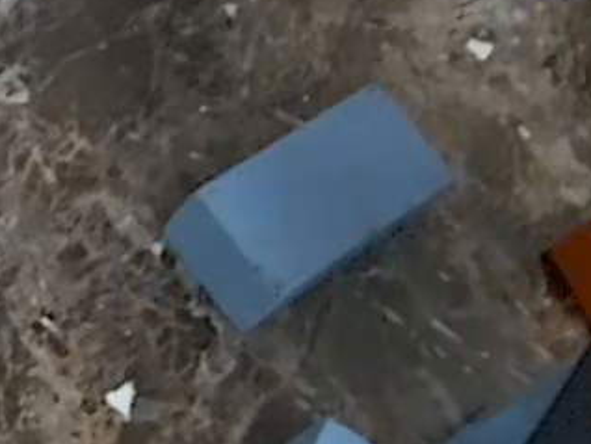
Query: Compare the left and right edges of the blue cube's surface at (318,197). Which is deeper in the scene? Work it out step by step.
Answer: Normal (right, down, forward): x=0.52, y=-0.53, z=-0.67
Result: right
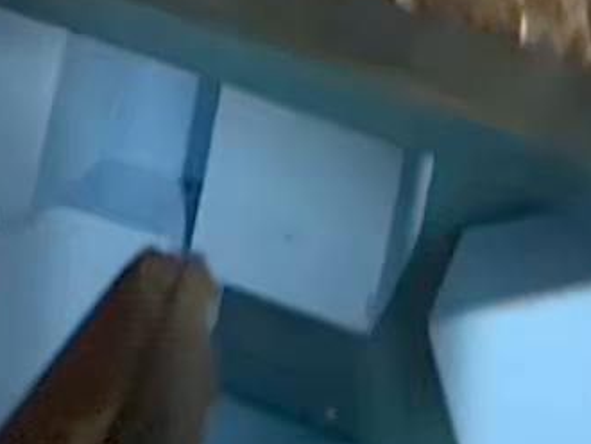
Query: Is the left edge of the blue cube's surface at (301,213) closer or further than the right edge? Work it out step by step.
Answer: Normal (right, down, forward): x=-0.35, y=0.40, z=-0.85
Result: further
